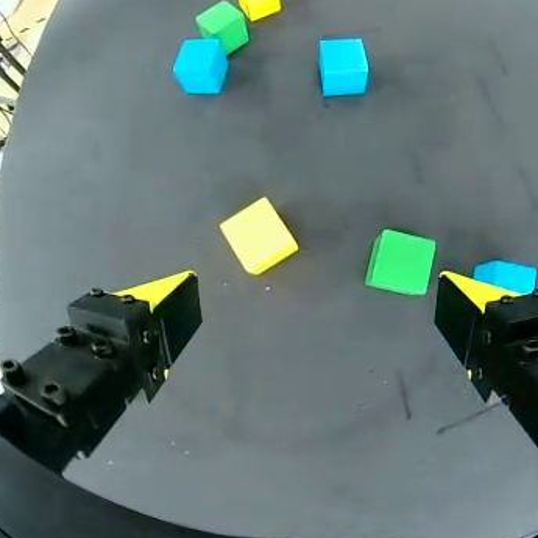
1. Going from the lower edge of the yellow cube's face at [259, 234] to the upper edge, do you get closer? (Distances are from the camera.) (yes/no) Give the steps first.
Normal (right, down, forward): (-0.14, -0.08, -0.99)
Result: No.
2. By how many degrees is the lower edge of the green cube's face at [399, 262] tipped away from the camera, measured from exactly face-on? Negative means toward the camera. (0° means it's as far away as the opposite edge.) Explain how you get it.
Normal (right, down, forward): (-0.15, -0.07, -0.99)
Result: -5
